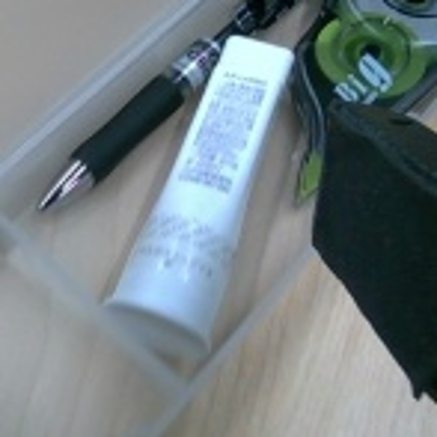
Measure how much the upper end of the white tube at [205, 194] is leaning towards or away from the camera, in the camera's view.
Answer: 33° away.
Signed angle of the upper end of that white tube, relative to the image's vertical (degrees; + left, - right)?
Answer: -20
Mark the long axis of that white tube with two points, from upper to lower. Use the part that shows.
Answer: [260, 41] and [149, 345]
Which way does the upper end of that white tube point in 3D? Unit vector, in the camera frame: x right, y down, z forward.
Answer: [0.28, -0.82, 0.49]
